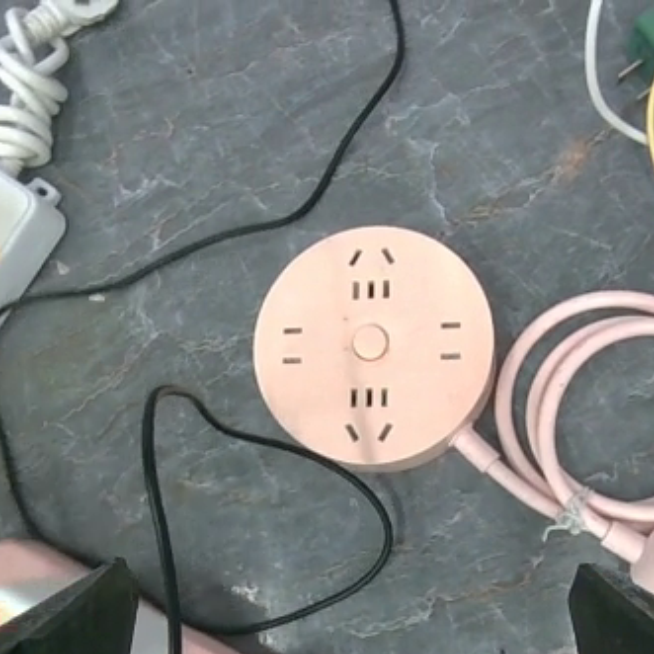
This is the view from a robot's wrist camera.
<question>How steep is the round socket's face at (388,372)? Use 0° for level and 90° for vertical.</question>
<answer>0 degrees</answer>
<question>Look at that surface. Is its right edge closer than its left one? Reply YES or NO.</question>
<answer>YES</answer>
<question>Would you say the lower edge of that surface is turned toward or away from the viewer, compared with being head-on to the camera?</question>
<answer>toward</answer>
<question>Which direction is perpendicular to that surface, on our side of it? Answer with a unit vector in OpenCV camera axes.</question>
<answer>(-0.22, -0.28, -0.93)</answer>
